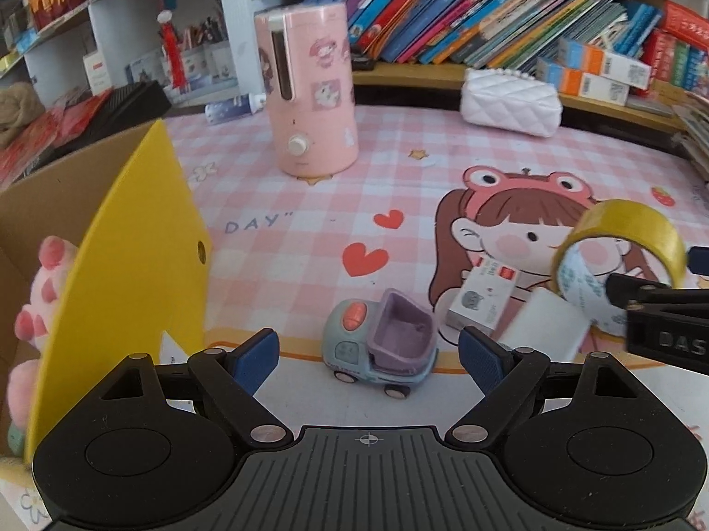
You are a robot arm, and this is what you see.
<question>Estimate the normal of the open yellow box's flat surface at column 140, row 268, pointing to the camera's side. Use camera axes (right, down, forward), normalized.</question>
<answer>(0.98, -0.20, 0.06)</answer>
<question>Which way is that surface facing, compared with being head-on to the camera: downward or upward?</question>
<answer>Upward</answer>
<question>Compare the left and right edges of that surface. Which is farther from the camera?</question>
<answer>The right edge</answer>
